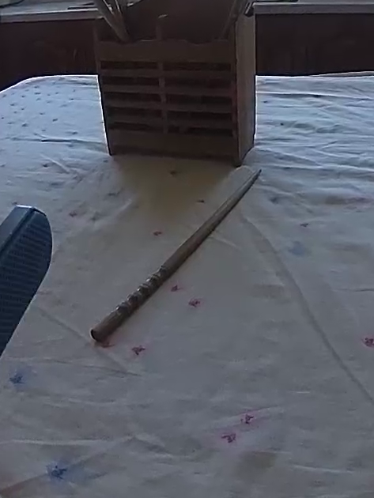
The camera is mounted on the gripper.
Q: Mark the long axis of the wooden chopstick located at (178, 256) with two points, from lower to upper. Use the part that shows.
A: (95, 340) and (260, 170)
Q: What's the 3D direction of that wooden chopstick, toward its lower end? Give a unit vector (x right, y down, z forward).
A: x=-0.48, y=0.51, z=-0.72
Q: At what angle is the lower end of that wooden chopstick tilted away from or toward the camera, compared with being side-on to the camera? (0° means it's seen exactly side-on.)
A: 48° toward the camera
